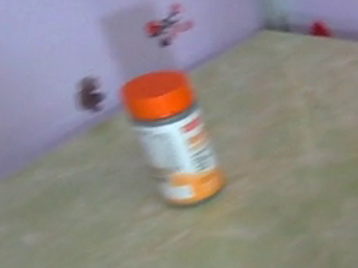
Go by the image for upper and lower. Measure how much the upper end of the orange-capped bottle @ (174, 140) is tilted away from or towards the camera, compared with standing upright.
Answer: 1 deg away
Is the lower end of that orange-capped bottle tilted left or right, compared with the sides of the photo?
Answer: Right
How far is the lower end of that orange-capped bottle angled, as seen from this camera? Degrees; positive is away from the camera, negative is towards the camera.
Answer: 26
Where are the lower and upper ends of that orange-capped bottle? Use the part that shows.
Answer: (198, 203) and (149, 73)
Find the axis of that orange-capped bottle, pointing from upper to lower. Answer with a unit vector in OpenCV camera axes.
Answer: [0.27, 0.87, 0.42]
